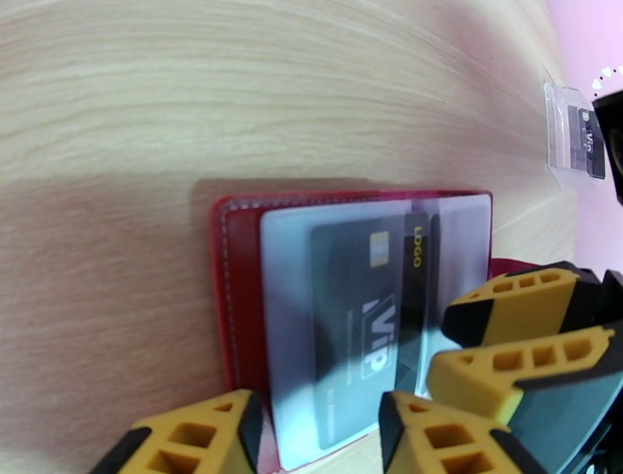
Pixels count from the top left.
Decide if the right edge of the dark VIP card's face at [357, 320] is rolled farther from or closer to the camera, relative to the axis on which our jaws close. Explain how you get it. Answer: Normal (right, down, forward): [0.56, 0.11, -0.82]
Line between the fingertips: [1.00, 0.00, 0.00]
Result: Farther from the camera
